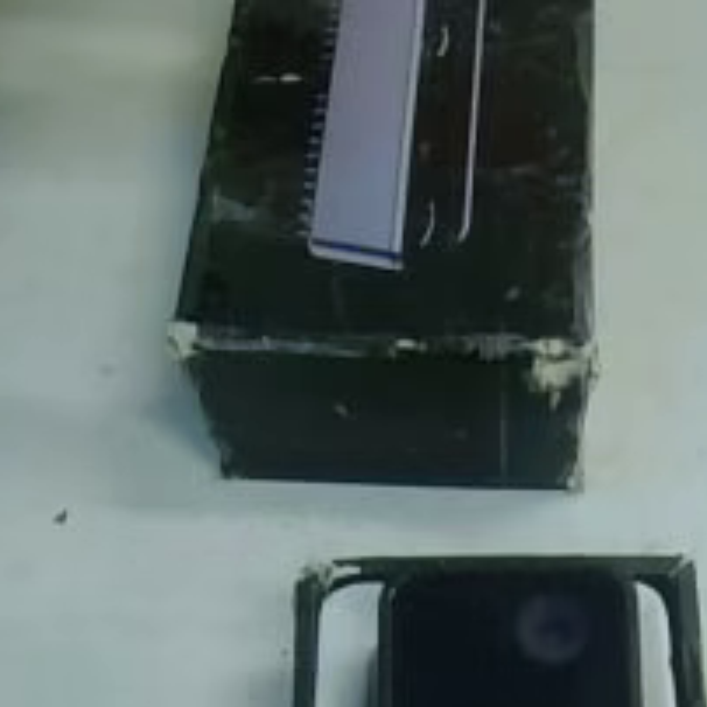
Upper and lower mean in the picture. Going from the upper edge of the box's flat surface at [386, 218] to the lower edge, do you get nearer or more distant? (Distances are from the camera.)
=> Nearer
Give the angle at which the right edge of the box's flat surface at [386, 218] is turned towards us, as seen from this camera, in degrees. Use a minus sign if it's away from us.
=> 4
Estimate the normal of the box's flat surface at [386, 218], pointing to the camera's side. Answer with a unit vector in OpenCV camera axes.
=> [-0.07, -0.71, -0.70]
